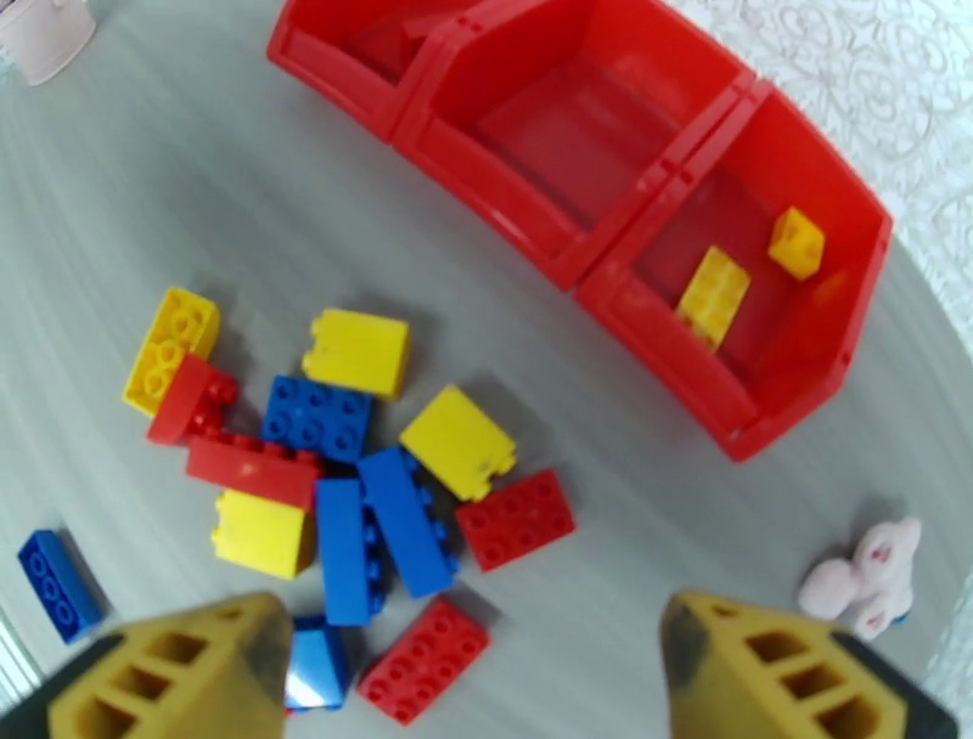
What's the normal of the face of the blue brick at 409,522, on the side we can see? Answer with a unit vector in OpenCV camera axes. (0.10, -0.22, -0.97)
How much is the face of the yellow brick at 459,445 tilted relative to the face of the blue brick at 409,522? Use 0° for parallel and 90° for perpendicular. 1 degree
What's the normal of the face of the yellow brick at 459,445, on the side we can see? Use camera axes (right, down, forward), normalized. (0.10, -0.20, -0.97)
